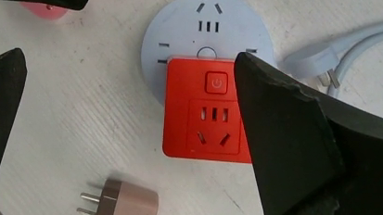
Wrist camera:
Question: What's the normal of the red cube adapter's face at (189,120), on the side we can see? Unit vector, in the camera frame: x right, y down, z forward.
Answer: [0.07, 0.15, -0.99]

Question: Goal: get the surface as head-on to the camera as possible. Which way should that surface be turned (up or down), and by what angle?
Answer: turn it 11° up

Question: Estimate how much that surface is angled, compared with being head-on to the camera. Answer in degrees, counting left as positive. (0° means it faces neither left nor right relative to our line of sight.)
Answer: -4

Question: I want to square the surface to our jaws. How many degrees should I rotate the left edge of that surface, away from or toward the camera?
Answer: turn it 4° toward the camera

